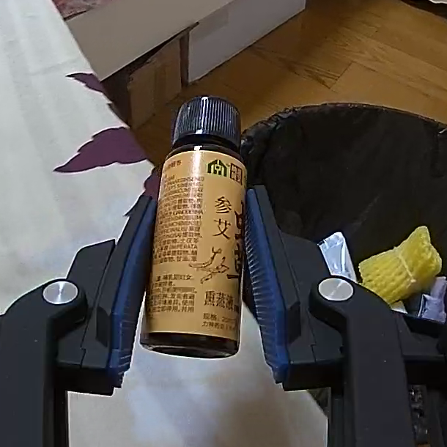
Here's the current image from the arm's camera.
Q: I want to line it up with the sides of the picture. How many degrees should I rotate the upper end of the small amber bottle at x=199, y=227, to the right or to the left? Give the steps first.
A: Ends: upper x=210, y=96; lower x=188, y=356
Result: turn it 5° to the left
